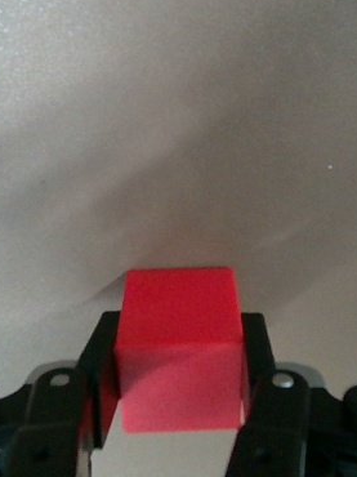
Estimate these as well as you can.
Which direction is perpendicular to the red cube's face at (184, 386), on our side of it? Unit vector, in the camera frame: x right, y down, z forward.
[-0.02, 0.45, -0.89]

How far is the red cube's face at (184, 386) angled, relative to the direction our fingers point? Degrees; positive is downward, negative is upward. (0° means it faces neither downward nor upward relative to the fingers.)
14

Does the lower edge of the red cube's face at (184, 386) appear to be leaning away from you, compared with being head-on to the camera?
yes

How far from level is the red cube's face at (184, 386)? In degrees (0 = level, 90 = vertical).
6 degrees

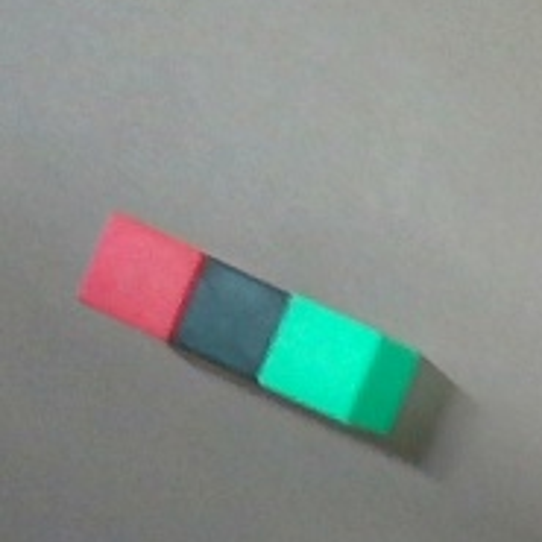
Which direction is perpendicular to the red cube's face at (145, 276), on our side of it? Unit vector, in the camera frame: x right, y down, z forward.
[-0.44, -0.21, -0.87]

